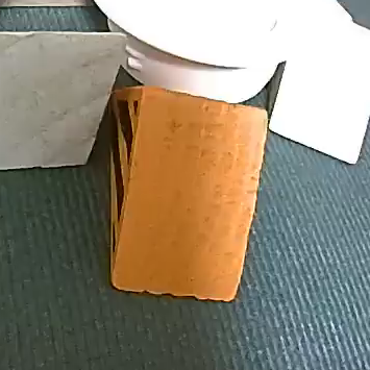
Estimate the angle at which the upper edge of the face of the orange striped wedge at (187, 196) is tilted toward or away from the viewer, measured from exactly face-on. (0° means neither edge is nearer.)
toward by 7°

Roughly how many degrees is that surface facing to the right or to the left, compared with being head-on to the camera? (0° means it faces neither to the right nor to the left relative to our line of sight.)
right by 19°

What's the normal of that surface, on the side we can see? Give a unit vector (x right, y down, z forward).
(0.33, 0.10, -0.94)

